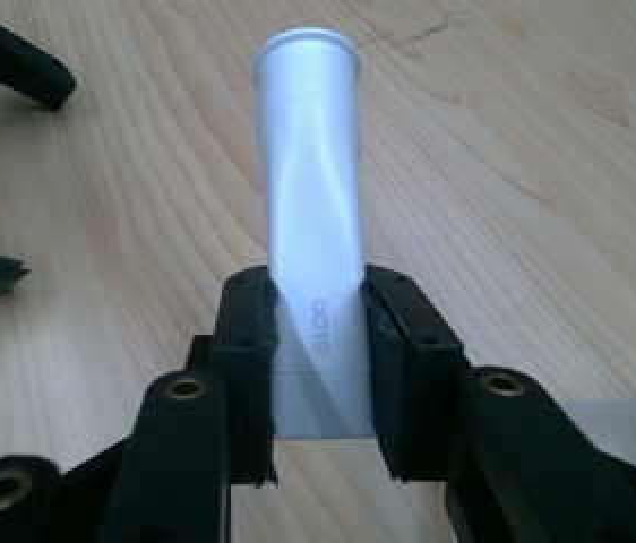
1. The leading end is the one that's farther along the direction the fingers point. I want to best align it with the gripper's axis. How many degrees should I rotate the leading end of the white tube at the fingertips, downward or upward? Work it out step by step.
Ends: upper (310, 29); lower (322, 437)
Axis, lower to upper (right, down, forward): [-0.03, -0.96, 0.27]
Fingers: [-0.09, -0.31, 0.95]
Result: turn it down by 56 deg
